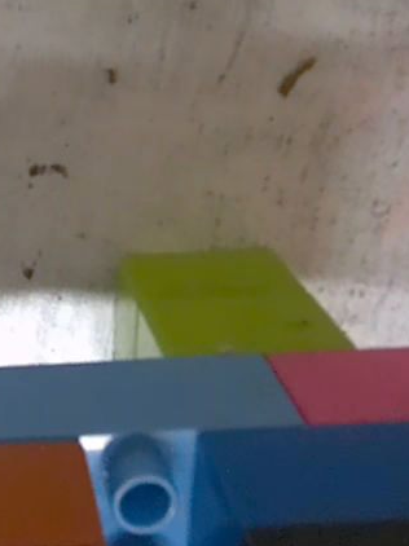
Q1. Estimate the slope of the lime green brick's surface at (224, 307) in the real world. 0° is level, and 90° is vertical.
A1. 82°.

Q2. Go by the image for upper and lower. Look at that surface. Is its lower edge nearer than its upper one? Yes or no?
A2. Yes.

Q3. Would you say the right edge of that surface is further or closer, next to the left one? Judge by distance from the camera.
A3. Further.

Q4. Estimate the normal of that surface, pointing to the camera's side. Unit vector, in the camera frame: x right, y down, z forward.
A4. (0.12, -0.84, -0.52)

